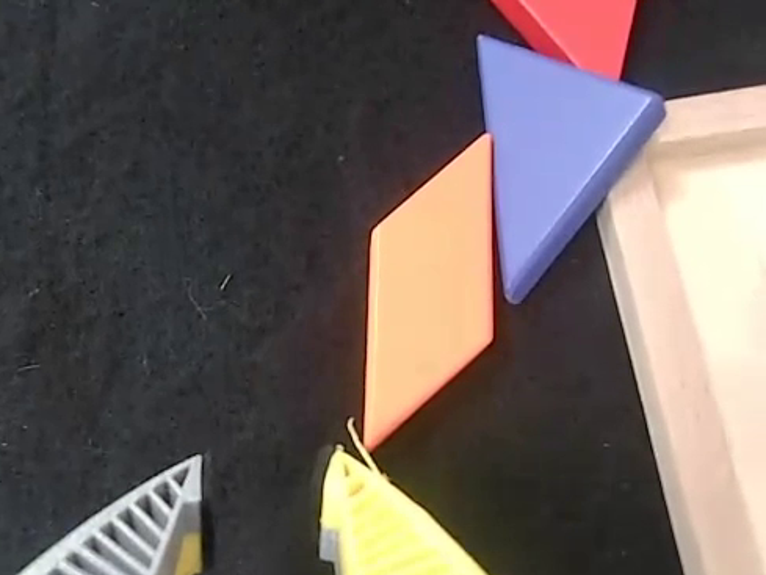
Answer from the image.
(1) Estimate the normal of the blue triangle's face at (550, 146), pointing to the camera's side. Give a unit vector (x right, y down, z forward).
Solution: (-0.55, -0.31, -0.78)
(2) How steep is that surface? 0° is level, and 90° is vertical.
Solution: 35 degrees.
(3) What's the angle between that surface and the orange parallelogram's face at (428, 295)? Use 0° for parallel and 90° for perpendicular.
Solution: 16 degrees.
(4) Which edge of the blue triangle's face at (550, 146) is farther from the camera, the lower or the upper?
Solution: The upper edge.
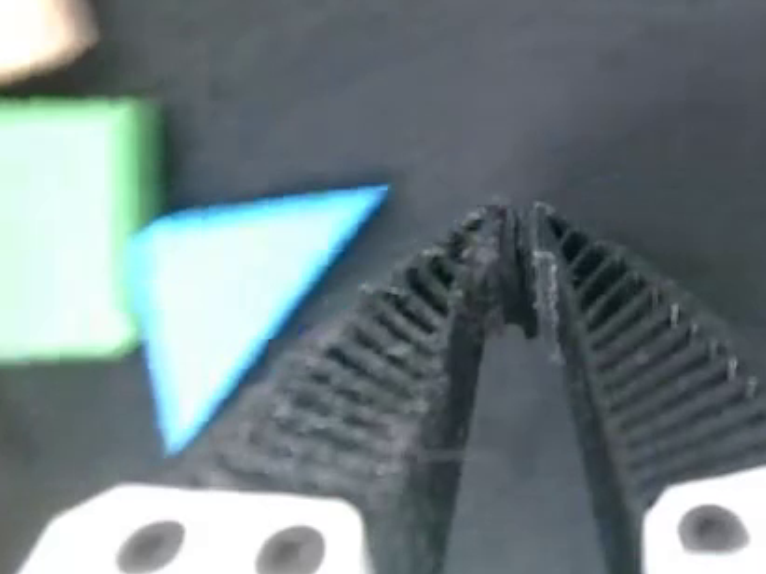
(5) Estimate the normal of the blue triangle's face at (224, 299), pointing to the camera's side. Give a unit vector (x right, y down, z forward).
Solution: (-0.19, 0.31, -0.93)
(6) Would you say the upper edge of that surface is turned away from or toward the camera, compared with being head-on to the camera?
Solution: Toward the camera.
